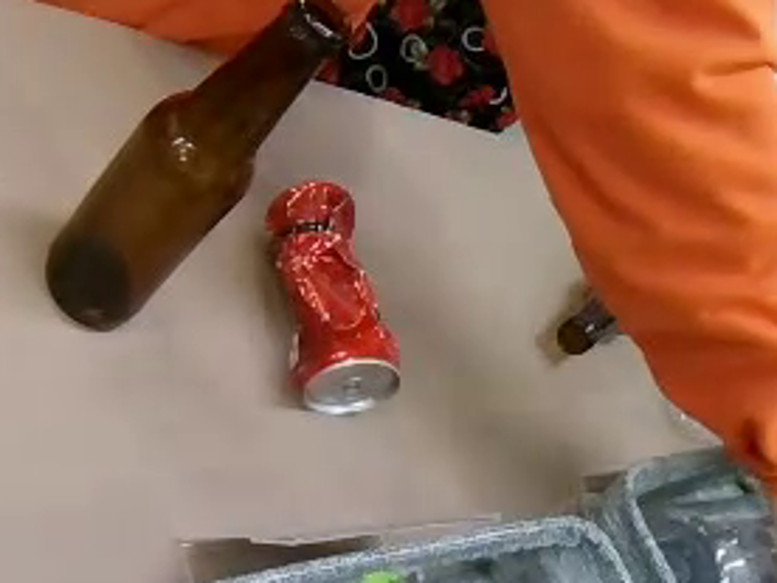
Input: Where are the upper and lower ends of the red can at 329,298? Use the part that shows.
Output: 302,183 and 358,411
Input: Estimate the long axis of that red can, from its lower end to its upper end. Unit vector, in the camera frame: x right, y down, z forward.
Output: [-0.23, -0.83, 0.51]
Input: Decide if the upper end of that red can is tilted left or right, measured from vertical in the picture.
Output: left
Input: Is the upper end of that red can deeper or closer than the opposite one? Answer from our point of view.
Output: deeper
